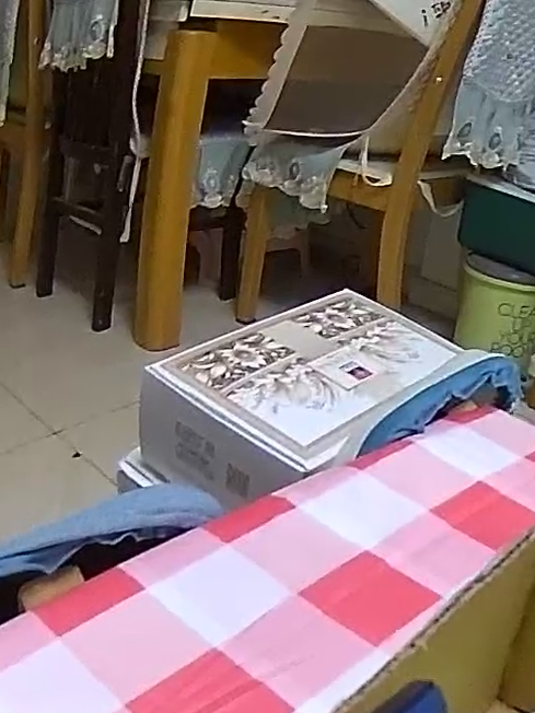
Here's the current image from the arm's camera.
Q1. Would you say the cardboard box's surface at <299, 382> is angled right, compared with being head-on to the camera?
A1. yes

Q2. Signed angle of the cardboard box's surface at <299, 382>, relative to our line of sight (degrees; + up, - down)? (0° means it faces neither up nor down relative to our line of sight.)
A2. 59

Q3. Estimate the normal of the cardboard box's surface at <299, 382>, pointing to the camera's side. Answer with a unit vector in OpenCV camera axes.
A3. [0.14, -0.86, -0.49]

